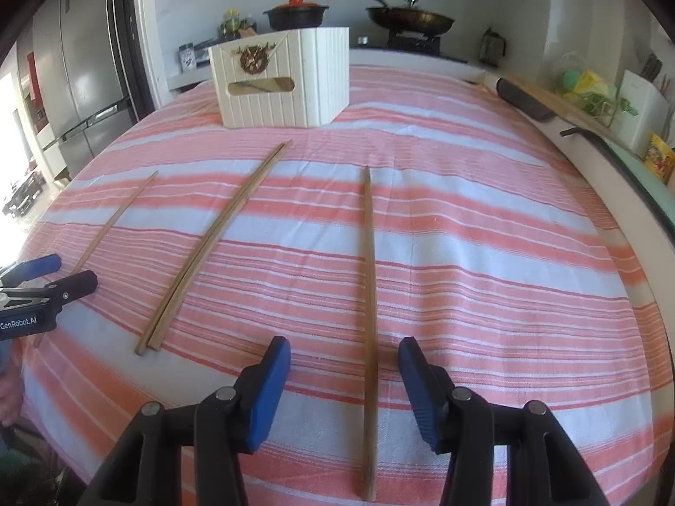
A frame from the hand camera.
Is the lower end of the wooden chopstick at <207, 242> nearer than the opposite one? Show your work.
Ends: lower <142, 357>; upper <290, 140>
Axis, upper to lower (right, down, forward): (-0.25, 0.73, -0.63)
Result: yep
